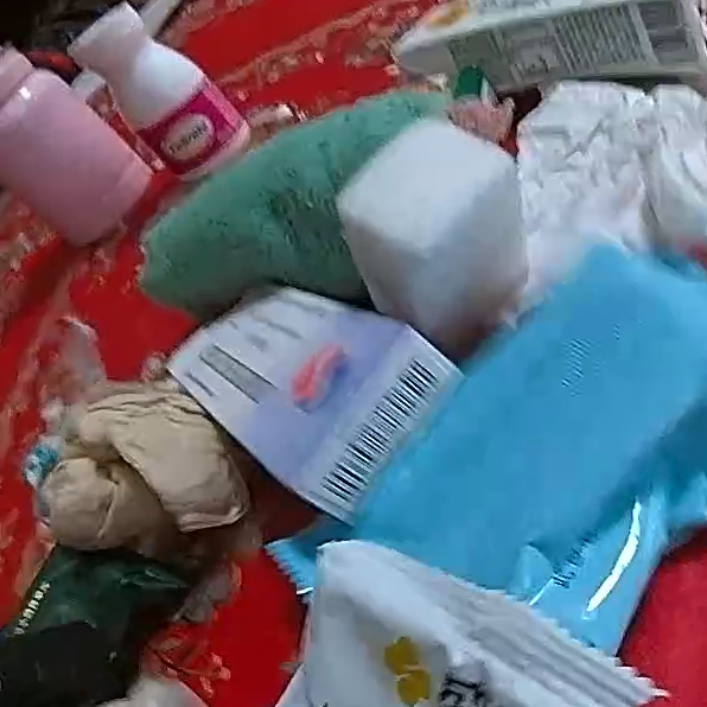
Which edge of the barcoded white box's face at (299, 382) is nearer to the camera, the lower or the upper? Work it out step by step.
Normal (right, down, forward): [-0.62, -0.58, -0.53]
Result: the lower edge
